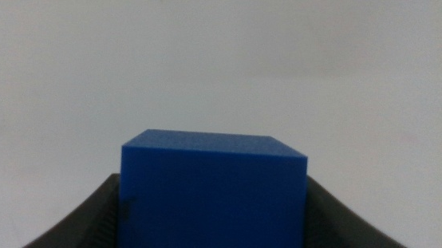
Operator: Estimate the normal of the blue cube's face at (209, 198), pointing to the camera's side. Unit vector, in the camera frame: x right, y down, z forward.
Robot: x=0.11, y=0.02, z=-0.99
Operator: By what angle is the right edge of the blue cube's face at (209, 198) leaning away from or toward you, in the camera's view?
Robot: 4 deg away.
